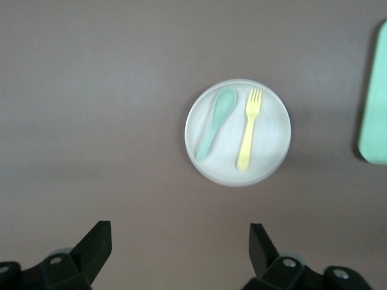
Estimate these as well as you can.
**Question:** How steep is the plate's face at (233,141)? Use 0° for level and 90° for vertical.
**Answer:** 0 degrees

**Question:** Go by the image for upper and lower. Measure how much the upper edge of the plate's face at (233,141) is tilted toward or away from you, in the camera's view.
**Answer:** toward me by 10 degrees

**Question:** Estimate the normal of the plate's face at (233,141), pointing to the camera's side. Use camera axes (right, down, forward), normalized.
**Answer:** [-0.06, 0.19, -0.98]

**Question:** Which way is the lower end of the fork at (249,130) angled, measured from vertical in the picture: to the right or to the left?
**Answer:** to the left

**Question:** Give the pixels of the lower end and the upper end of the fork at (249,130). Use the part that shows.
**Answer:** (241,171) and (256,88)

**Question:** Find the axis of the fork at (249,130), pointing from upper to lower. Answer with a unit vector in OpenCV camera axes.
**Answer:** [-0.12, 0.97, 0.21]

